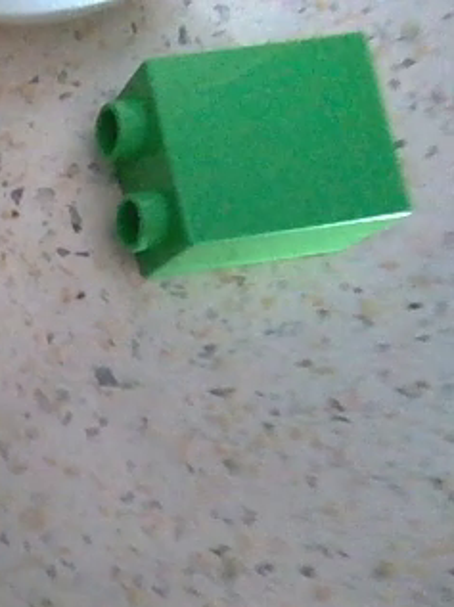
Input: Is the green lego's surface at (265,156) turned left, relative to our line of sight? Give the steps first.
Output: Normal (right, down, forward): [0.50, -0.29, -0.81]
Result: no
